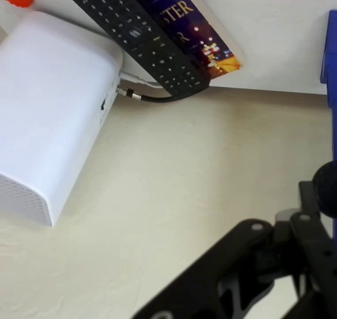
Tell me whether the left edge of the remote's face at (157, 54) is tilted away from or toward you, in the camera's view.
away from me
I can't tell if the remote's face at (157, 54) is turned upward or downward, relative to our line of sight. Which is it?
downward
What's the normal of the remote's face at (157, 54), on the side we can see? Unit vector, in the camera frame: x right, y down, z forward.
(-0.21, 0.81, -0.54)
